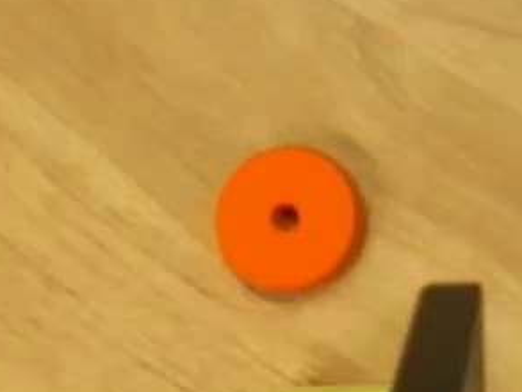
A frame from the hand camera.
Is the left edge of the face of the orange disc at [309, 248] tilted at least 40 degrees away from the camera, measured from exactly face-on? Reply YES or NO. NO
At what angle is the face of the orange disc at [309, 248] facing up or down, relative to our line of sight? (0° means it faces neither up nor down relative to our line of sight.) up by 4 degrees
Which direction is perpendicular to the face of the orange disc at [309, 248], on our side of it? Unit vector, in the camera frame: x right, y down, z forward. [-0.29, -0.10, -0.95]
